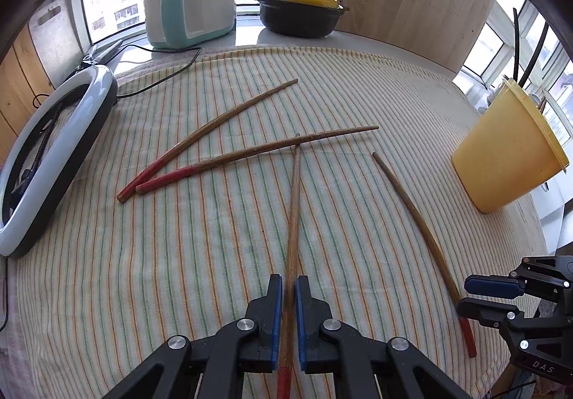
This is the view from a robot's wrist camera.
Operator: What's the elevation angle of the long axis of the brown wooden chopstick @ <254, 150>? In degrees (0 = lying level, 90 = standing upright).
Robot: 0°
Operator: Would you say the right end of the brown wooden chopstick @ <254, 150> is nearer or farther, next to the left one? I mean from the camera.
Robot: farther
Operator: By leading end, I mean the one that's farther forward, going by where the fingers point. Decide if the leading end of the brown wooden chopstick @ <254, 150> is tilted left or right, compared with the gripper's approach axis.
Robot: right
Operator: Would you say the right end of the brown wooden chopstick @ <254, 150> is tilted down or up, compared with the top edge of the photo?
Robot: up
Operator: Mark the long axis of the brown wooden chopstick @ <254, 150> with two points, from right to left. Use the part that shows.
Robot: <378, 127> and <136, 192>
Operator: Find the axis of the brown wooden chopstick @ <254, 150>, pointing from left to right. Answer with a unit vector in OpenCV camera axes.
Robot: [0.90, -0.30, 0.32]
